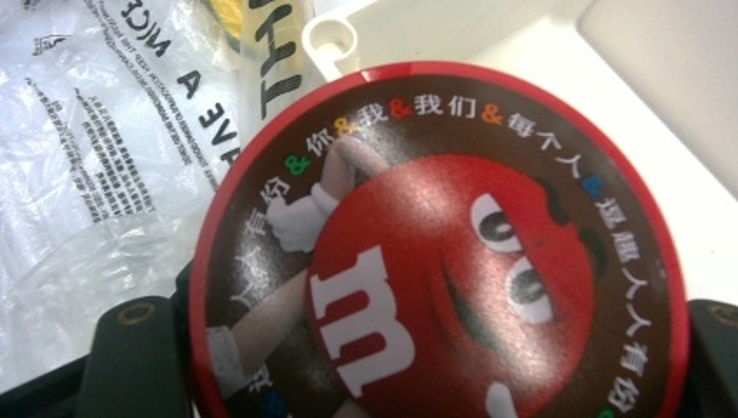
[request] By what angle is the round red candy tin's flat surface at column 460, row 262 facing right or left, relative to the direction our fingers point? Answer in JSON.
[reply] {"direction": "none", "degrees": 0}
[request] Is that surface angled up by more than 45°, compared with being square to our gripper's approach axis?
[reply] nope
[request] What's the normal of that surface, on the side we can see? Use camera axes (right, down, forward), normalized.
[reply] (0.01, -0.18, -0.98)
